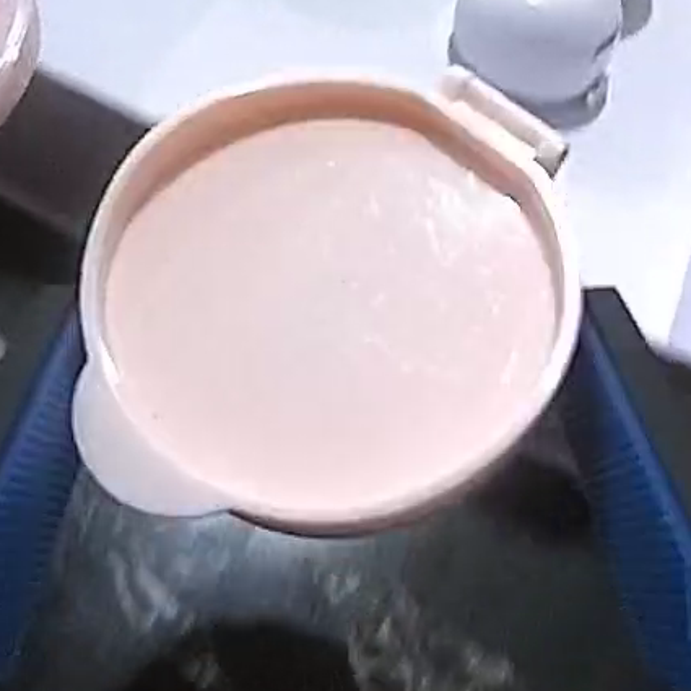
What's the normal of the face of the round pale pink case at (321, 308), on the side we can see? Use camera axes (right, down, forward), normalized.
(-0.03, -0.38, -0.92)

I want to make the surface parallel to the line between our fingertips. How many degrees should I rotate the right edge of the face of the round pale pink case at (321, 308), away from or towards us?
Turn it 3° away from us.

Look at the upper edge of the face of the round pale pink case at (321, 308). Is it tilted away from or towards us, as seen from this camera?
Away from us.

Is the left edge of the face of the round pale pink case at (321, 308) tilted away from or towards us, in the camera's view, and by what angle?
3° away from us.

